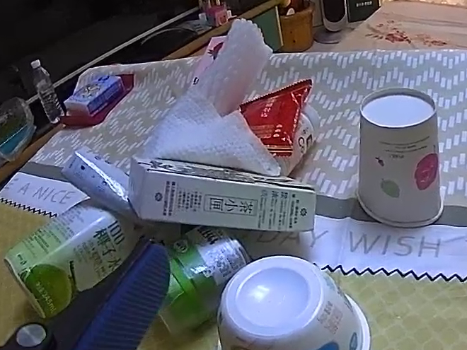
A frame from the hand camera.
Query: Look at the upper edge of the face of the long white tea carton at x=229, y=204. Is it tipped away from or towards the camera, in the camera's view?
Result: towards the camera
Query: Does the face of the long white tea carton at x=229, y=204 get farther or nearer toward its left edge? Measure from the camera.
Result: nearer
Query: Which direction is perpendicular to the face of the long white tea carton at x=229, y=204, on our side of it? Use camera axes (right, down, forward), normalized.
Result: [0.34, 0.11, -0.93]
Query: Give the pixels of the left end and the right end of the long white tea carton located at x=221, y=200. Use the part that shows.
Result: x=128, y=191 and x=315, y=207
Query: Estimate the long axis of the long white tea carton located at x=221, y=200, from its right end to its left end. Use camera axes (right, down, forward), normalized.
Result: [-0.93, -0.09, -0.36]
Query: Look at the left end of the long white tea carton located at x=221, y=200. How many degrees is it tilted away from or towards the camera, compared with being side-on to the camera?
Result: towards the camera by 21°
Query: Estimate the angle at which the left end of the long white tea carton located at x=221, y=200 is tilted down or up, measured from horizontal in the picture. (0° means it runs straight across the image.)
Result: up by 5°
